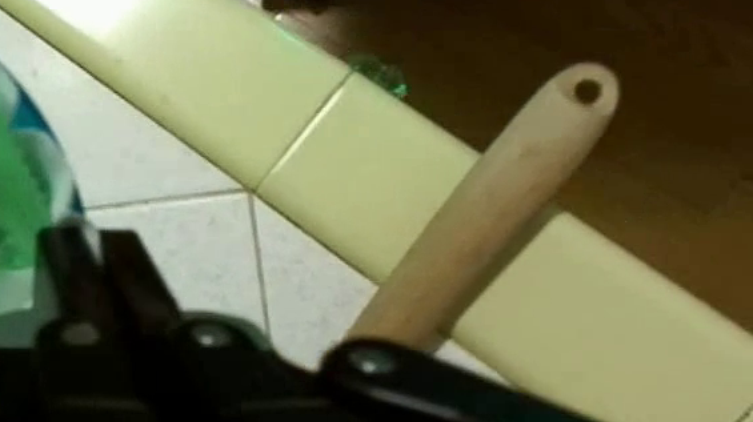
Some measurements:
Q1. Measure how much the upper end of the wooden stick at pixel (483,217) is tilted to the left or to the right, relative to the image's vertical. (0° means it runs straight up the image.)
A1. 39° right

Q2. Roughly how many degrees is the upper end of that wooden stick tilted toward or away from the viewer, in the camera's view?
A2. 2° away

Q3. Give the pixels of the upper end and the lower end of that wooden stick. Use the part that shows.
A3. (604,67) and (373,352)

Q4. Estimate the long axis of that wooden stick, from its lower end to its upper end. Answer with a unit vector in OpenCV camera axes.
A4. (0.57, -0.82, -0.01)

